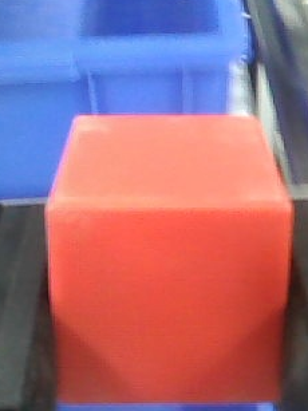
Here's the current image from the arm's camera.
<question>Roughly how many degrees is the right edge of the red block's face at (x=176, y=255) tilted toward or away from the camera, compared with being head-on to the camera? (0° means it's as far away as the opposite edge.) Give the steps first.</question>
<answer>Normal (right, down, forward): x=0.06, y=0.60, z=-0.80
Result: away by 7°</answer>
